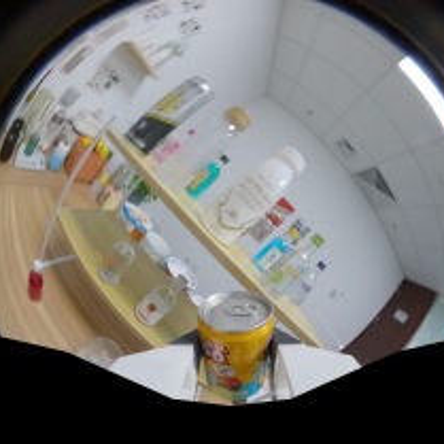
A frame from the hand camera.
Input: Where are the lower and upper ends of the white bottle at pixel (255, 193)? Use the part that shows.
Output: (214, 235) and (297, 152)
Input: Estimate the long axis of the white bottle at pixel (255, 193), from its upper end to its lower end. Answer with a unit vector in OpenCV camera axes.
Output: [-0.70, 0.72, 0.00]
